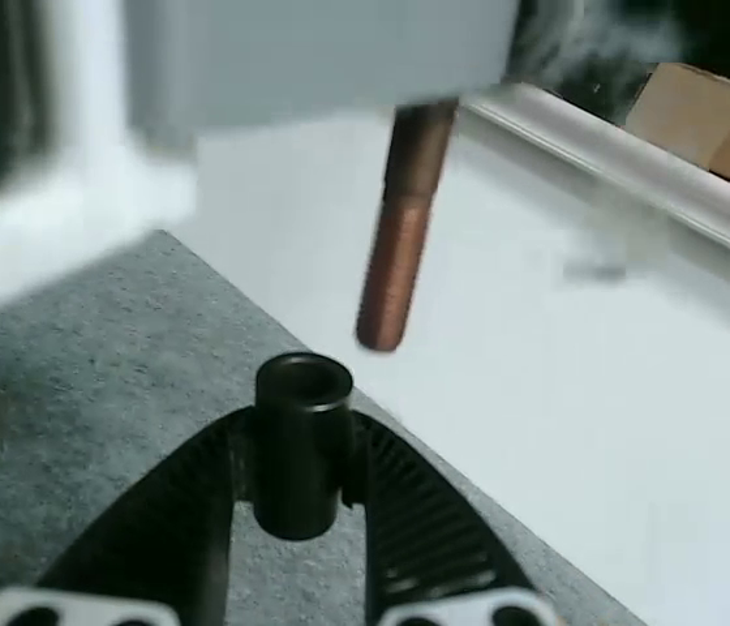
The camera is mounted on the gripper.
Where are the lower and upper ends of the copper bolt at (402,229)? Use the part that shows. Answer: (377,350) and (430,98)
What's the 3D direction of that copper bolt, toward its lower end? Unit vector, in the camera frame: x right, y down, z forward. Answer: x=-0.19, y=0.94, z=0.27
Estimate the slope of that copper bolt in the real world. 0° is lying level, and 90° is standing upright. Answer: 71 degrees
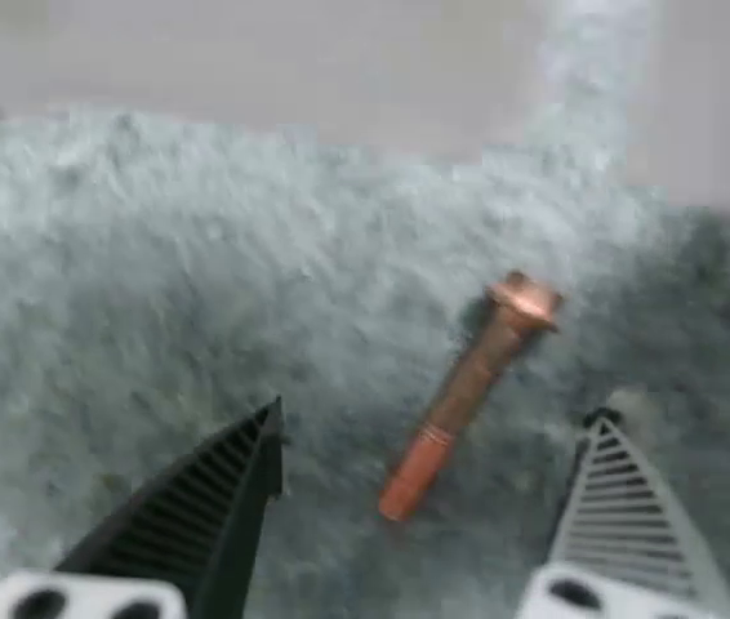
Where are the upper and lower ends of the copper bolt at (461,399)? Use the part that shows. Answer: (538,281) and (384,516)
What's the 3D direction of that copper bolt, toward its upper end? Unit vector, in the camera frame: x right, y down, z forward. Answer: x=0.50, y=-0.85, z=-0.18
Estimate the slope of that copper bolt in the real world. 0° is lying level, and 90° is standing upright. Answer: 2 degrees
